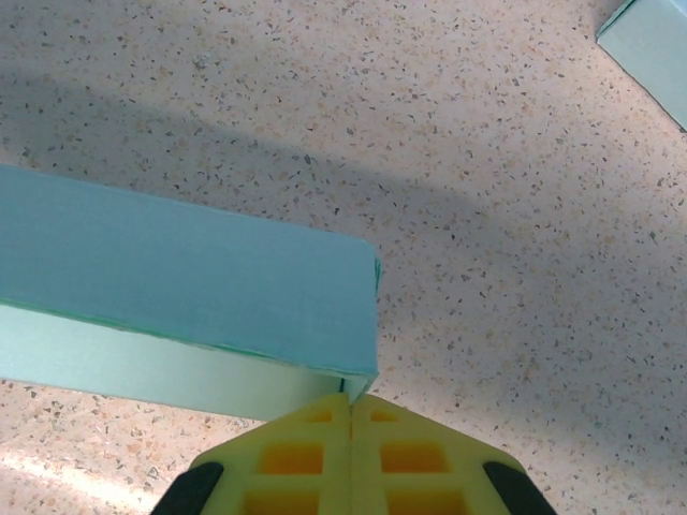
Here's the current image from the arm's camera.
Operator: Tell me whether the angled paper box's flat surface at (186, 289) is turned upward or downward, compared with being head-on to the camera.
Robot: Upward
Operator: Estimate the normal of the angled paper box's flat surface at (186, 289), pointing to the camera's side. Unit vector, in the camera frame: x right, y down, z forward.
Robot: [0.20, -0.61, -0.77]
